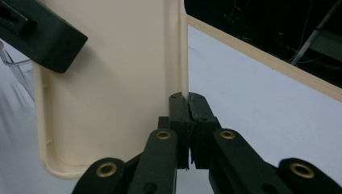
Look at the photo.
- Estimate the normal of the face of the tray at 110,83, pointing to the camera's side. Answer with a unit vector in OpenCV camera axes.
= [0.19, 0.11, -0.98]
